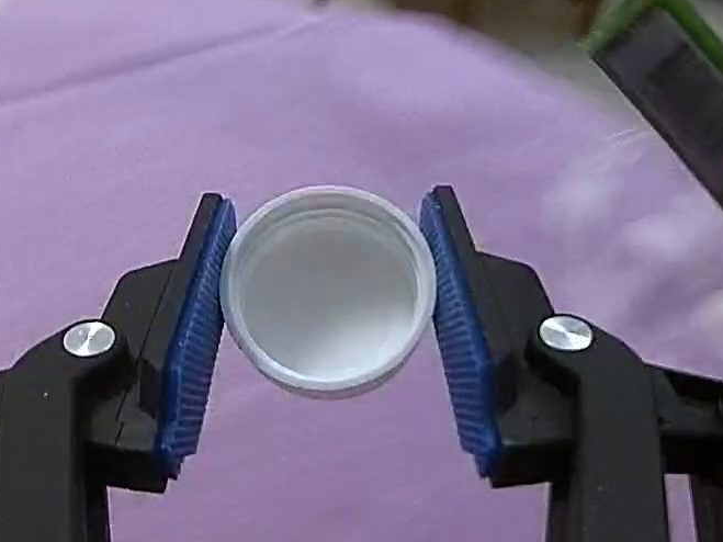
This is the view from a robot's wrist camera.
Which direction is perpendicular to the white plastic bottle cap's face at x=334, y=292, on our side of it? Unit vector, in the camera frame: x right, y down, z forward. (-0.10, -0.32, -0.94)
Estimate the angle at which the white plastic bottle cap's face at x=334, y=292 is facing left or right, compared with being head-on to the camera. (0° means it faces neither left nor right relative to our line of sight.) 8 degrees left
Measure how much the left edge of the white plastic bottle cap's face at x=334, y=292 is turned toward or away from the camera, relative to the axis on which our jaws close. 9 degrees away
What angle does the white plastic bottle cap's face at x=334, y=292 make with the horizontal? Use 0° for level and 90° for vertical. 25 degrees
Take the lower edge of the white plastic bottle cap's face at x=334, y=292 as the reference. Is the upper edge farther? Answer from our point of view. yes
